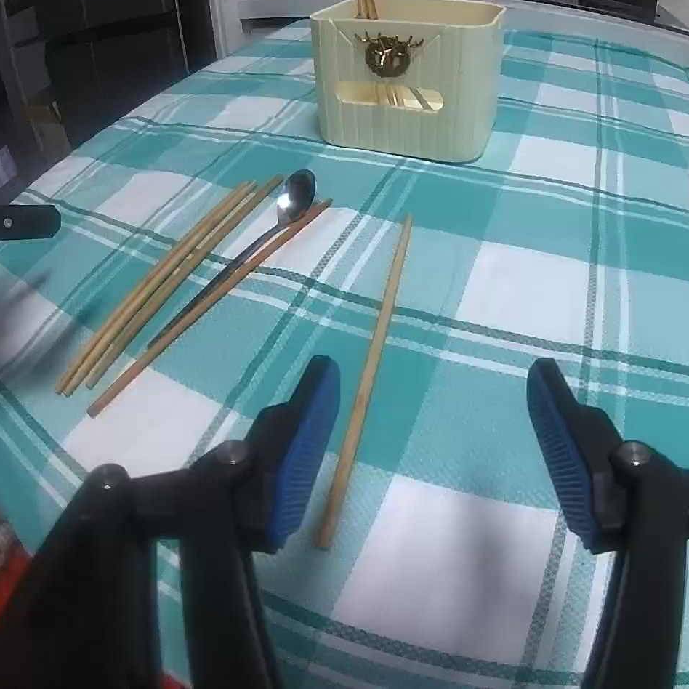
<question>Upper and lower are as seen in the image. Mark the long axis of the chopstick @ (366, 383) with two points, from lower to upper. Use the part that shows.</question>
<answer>(323, 549) and (411, 215)</answer>
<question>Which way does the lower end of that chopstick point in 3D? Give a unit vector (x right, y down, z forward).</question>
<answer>x=-0.26, y=0.78, z=-0.57</answer>
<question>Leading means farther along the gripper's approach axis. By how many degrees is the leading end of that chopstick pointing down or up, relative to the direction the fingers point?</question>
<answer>Up by 25°.</answer>
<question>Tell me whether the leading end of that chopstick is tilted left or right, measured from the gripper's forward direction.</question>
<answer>Right.</answer>
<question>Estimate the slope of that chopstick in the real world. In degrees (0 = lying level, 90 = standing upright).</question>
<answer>1°.</answer>
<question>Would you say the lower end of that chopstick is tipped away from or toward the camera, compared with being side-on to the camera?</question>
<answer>Toward the camera.</answer>
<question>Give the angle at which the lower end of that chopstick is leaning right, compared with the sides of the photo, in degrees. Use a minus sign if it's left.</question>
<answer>-15</answer>
